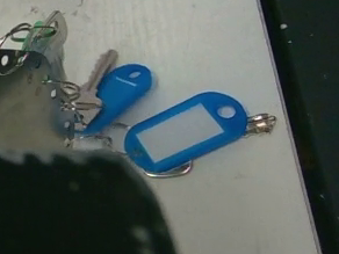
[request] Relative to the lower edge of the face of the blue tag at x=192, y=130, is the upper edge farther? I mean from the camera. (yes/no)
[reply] yes
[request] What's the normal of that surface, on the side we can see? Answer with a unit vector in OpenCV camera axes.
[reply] (-0.23, -0.31, -0.92)
